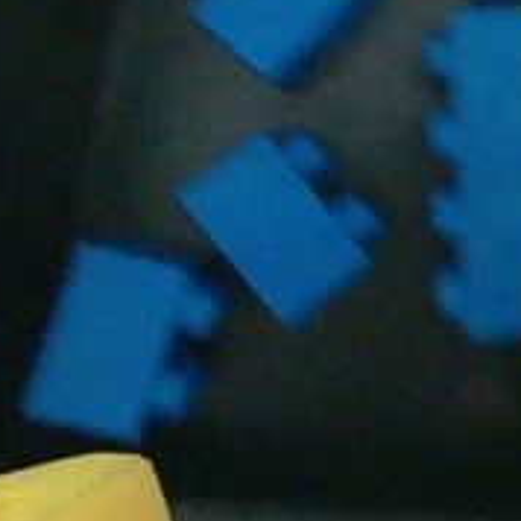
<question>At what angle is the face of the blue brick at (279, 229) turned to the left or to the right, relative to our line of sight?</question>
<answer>6 degrees left.</answer>
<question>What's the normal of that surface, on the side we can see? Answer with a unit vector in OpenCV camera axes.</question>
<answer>[-0.12, 0.07, -0.99]</answer>
